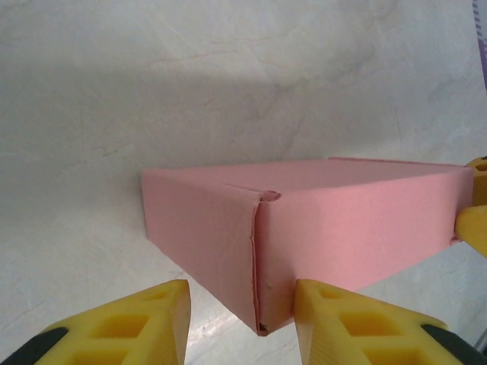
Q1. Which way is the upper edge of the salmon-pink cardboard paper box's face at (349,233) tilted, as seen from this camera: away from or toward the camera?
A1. Toward the camera

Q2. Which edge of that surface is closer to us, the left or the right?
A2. The left edge

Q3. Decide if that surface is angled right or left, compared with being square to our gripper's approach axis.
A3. Right

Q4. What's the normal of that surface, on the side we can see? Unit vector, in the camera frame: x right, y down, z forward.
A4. x=0.57, y=0.12, z=-0.81

